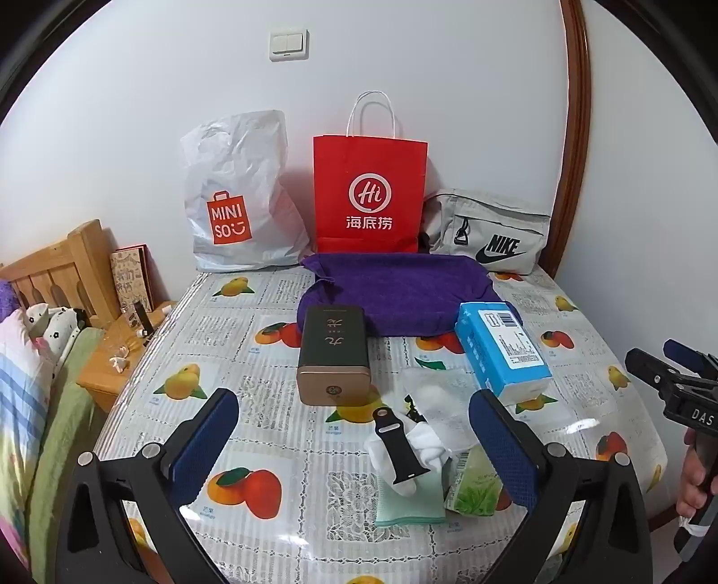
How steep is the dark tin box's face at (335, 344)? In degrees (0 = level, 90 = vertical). 1°
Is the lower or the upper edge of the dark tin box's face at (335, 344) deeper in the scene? upper
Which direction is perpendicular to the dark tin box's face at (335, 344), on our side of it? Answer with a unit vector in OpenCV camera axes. (0.05, -0.83, -0.56)
